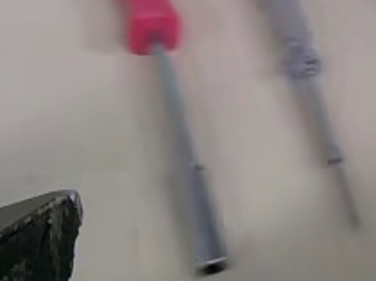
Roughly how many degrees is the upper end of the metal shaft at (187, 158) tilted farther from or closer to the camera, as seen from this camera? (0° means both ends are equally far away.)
38° farther
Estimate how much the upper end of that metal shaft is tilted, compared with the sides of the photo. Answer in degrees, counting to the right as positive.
-13
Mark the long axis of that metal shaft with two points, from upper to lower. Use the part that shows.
(160, 44) and (214, 273)
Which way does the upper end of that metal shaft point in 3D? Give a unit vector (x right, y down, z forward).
[-0.18, -0.77, 0.61]
